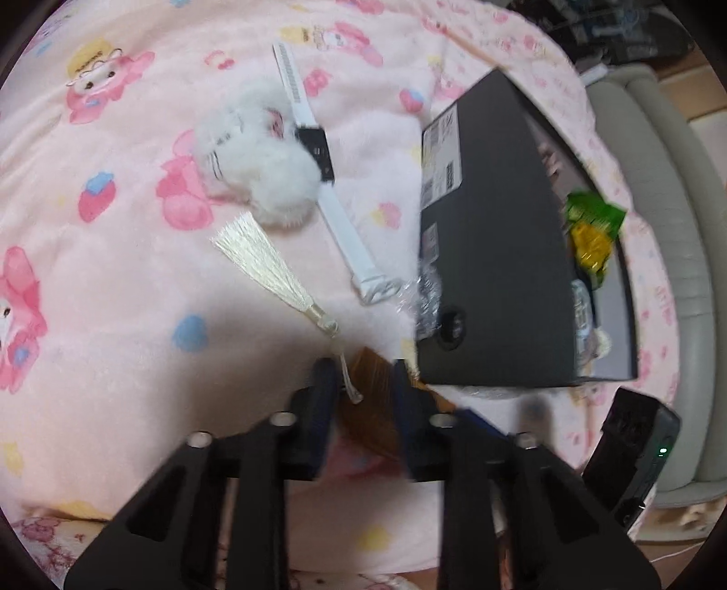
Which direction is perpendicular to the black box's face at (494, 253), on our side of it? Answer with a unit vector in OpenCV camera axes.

x=-0.84, y=-0.25, z=-0.49

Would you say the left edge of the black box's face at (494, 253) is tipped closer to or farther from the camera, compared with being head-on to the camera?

farther from the camera

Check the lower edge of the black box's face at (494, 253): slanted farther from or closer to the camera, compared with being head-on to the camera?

closer to the camera

